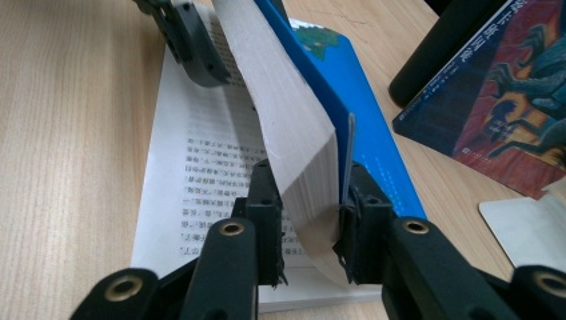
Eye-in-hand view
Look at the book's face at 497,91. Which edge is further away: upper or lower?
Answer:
The lower edge
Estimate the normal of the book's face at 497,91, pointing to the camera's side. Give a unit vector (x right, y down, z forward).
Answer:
(-0.14, 0.78, -0.61)
